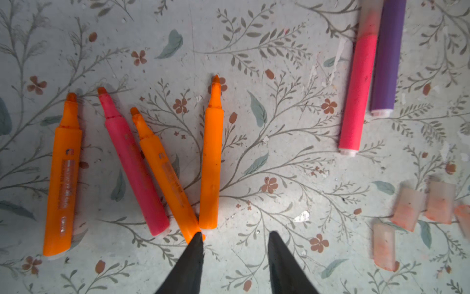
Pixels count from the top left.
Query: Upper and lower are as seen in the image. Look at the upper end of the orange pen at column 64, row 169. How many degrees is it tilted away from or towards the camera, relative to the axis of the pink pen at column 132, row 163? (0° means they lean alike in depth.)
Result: towards the camera by 20°
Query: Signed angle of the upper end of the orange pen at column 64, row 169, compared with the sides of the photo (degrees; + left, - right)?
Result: -5
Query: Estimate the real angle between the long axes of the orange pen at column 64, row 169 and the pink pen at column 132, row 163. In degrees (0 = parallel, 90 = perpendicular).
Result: 30°
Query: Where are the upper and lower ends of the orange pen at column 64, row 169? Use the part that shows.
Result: column 72, row 92 and column 56, row 255
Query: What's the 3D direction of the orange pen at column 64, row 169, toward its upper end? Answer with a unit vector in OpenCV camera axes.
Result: x=0.13, y=-0.99, z=-0.03
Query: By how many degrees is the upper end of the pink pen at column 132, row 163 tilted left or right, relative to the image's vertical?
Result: left by 23°
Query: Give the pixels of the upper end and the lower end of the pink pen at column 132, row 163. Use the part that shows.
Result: column 99, row 87 and column 162, row 232
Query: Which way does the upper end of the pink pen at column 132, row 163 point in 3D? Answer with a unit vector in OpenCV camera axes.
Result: x=-0.39, y=-0.92, z=-0.07
